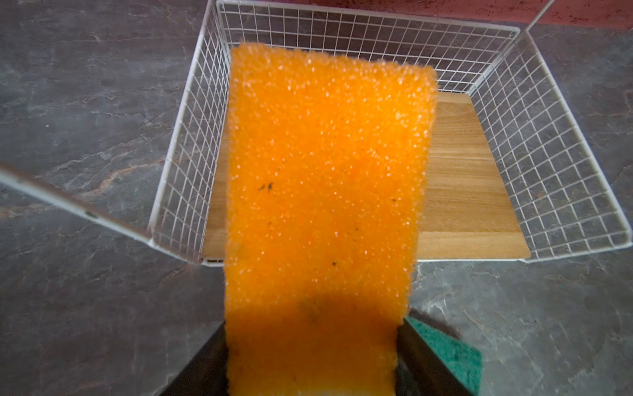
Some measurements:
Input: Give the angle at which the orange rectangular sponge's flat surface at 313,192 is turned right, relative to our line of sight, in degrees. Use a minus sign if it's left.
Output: 5
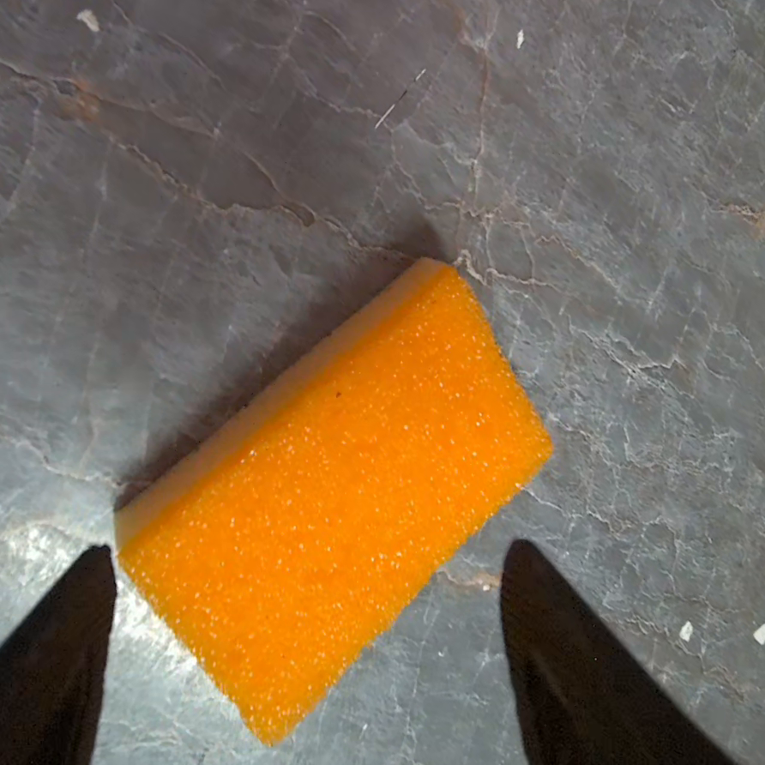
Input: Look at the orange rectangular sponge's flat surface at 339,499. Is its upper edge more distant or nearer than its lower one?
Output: Nearer.
